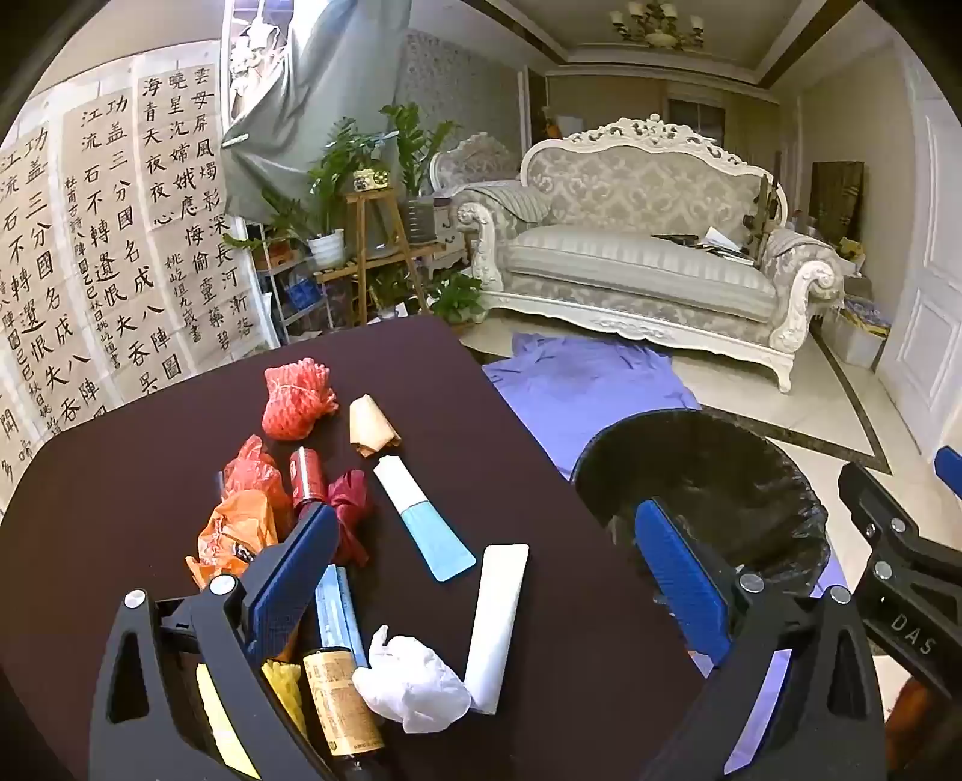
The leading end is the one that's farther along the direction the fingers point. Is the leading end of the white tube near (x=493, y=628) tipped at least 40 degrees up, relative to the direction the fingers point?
No
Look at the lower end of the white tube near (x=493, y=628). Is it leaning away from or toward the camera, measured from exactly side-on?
Toward the camera
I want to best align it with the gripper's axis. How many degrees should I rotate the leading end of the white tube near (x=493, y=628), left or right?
Turn it 11 degrees left
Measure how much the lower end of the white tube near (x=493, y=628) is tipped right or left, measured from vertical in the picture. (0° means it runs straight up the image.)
11 degrees left
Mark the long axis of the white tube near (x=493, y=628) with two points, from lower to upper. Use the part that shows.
(x=476, y=713) and (x=509, y=542)
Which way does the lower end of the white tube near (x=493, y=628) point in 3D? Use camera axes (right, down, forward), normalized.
x=-0.18, y=0.48, z=-0.86
